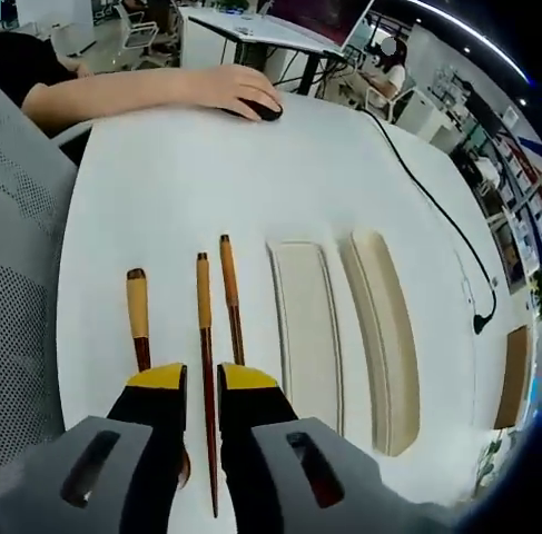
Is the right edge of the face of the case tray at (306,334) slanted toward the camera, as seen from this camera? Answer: No
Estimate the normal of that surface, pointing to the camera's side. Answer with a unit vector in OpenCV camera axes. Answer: (0.32, -0.40, -0.86)
